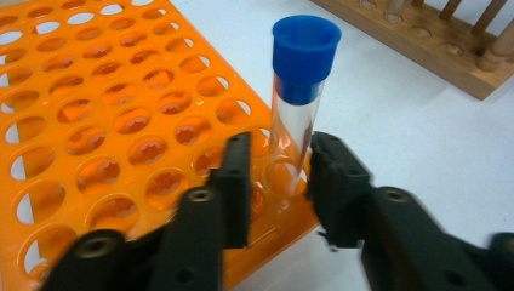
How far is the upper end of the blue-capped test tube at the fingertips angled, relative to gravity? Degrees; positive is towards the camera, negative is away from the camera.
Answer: -2
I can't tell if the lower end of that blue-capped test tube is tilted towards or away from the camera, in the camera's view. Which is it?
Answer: away from the camera
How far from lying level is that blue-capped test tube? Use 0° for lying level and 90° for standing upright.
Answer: 88°
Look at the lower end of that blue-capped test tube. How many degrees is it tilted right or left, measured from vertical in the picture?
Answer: left by 9°
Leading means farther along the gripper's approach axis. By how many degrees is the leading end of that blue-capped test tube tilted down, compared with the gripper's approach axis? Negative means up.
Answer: 55
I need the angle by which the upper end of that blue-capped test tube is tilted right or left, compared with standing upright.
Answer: left by 1°
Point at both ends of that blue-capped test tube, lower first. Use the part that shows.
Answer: (281, 194) and (309, 15)
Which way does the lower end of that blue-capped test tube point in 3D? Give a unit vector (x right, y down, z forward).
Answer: (0.00, 0.60, 0.80)
